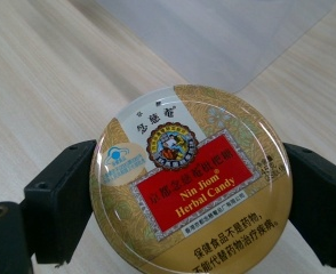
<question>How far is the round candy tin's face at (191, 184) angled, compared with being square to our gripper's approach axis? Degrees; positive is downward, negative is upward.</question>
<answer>-37</answer>
